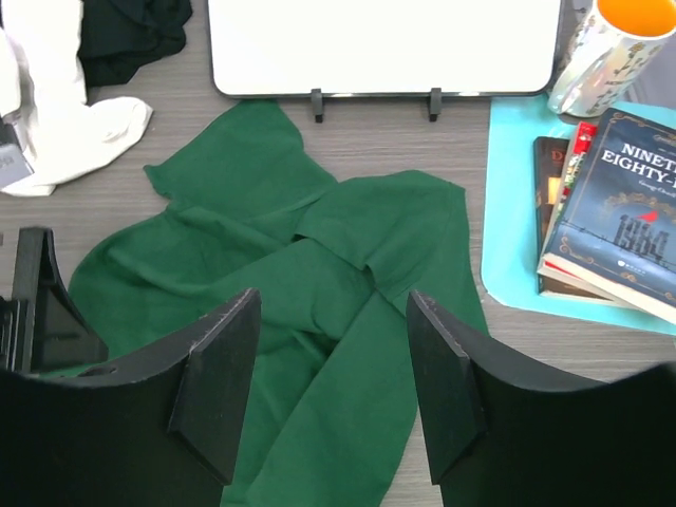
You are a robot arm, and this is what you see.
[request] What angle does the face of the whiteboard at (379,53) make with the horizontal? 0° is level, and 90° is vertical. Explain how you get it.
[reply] Normal (right, down, forward): [-0.05, 0.27, -0.96]
Up: [-0.01, -0.39, -0.92]
Result: 38 degrees
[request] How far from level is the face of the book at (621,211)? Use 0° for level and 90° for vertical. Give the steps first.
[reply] Normal (right, down, forward): [-0.04, -0.41, -0.91]
Up: [-0.01, -0.39, -0.92]
Result: 2 degrees
